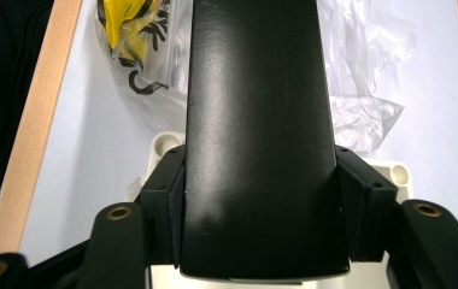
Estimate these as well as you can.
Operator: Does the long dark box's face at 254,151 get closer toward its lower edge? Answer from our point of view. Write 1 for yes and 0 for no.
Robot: 1
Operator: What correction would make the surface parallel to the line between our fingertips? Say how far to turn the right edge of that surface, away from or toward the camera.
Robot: turn it 1° away from the camera
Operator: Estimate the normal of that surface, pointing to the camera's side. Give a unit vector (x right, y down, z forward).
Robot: [-0.02, -0.25, -0.97]
